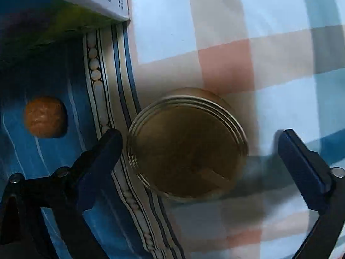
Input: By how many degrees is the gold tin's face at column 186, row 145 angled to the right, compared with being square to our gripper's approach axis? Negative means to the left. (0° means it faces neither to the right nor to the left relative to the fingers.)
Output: -2
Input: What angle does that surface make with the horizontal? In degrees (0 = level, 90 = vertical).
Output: 2 degrees
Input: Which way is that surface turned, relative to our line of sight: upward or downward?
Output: Downward
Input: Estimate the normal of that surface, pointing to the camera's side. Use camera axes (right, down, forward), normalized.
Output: [-0.17, 0.31, -0.93]
